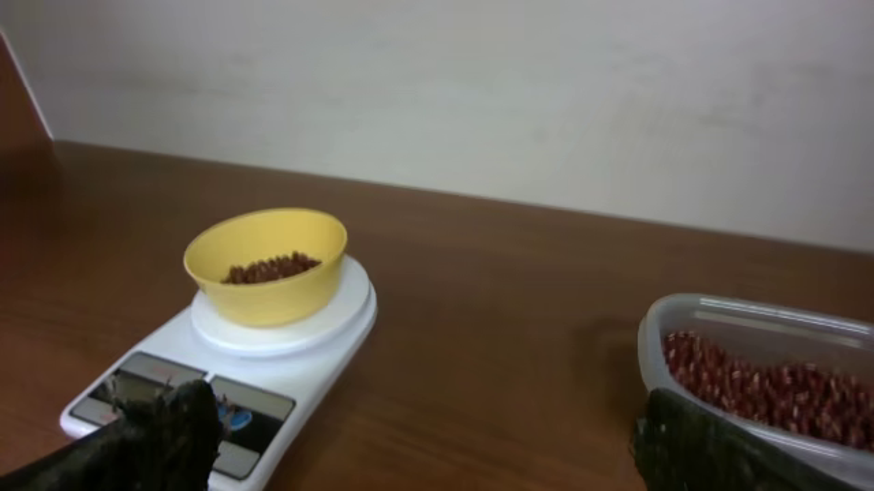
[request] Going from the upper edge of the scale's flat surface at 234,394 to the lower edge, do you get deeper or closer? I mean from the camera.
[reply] Closer
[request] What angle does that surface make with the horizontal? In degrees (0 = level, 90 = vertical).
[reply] 5°
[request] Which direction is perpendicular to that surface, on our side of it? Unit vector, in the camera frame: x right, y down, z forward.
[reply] x=-0.02, y=-0.82, z=-0.57
